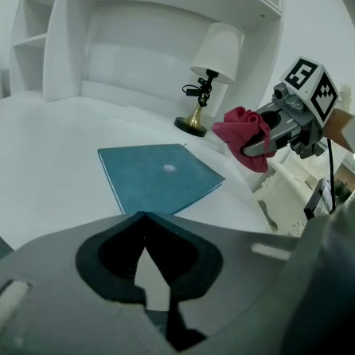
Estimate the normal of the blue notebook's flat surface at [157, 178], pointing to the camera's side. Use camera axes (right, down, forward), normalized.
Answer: (0.41, -0.70, -0.59)
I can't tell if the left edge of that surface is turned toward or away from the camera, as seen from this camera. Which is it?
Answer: toward the camera
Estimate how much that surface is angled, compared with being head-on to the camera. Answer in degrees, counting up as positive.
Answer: 46
